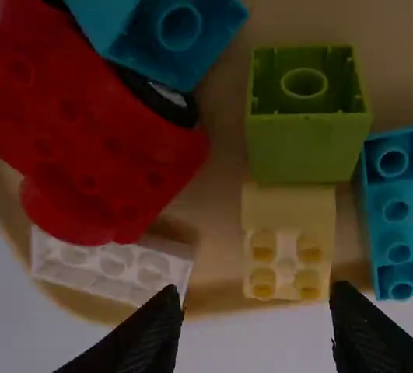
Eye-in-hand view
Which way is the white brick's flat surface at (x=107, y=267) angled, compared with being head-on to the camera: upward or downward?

Downward.

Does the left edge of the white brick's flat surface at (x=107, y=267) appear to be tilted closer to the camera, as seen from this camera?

No.

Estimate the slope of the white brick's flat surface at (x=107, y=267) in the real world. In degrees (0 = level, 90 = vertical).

1°.

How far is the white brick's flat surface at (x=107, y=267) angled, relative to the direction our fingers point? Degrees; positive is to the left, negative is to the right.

3

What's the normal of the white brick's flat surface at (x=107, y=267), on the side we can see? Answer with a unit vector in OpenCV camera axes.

[-0.19, 0.42, -0.89]

